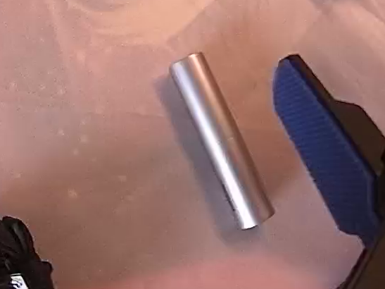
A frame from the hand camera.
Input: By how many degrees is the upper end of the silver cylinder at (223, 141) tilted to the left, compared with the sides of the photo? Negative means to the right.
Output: 24
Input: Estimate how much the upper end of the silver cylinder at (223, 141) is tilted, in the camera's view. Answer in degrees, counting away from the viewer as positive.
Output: -3
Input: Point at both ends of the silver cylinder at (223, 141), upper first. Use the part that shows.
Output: (185, 57) and (259, 225)
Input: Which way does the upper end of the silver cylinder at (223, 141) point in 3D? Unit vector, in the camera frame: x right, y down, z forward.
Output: [-0.40, -0.92, -0.02]
